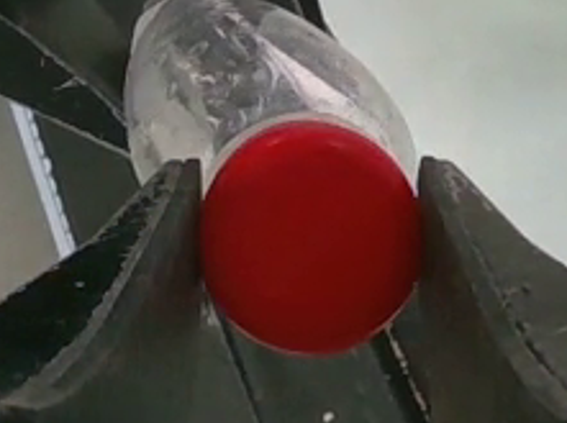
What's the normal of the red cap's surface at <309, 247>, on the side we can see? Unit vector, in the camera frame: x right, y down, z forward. x=0.06, y=0.23, z=-0.97
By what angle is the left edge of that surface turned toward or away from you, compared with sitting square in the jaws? 6° toward me
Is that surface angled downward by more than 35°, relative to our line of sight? nope
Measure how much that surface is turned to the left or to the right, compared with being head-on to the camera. 5° to the right
